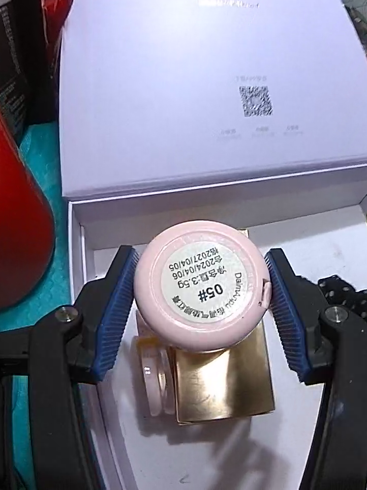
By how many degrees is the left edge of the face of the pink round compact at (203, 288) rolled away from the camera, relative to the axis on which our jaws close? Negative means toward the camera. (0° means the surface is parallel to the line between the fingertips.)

-3

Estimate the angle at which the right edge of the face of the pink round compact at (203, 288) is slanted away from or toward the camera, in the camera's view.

Away from the camera by 5°.

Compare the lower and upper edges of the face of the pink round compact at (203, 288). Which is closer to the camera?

The lower edge.

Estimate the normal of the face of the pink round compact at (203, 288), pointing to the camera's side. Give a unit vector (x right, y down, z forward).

[0.03, -0.39, -0.92]

